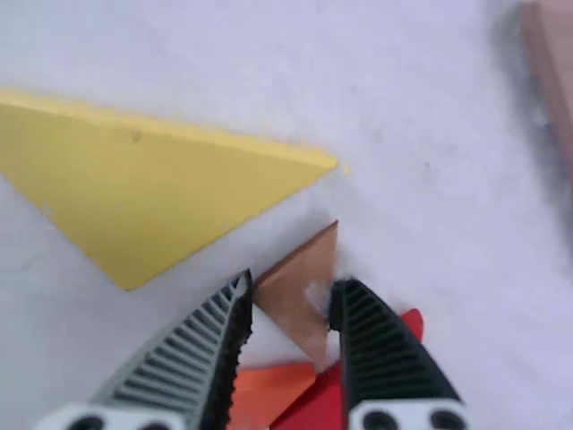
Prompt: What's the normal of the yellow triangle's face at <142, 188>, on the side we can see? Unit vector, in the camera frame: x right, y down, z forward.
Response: (0.03, 0.44, -0.90)

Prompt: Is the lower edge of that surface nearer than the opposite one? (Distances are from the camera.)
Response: no

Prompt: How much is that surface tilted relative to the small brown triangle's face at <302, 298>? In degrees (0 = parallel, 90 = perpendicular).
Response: 3 degrees

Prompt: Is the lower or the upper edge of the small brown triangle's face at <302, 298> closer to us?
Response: upper

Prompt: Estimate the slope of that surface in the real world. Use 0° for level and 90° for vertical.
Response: 2 degrees

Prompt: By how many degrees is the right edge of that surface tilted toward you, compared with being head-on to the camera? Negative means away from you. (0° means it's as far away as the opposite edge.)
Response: -7

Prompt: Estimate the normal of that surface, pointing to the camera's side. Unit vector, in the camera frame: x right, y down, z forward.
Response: (0.07, 0.48, -0.88)

